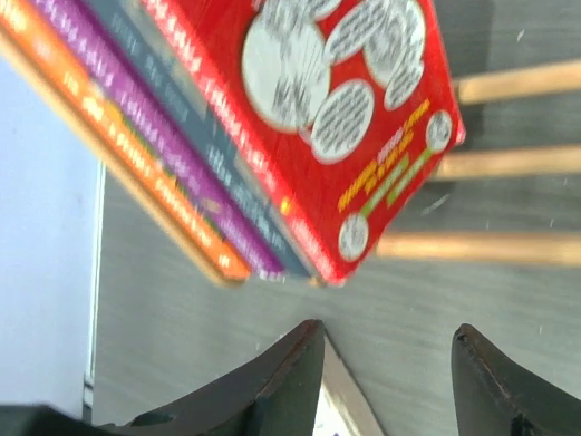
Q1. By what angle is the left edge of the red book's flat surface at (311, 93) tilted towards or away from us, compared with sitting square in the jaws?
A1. 49° towards us

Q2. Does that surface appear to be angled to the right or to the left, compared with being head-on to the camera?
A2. to the right

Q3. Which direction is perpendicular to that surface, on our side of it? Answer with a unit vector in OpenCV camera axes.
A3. (0.61, 0.19, -0.77)

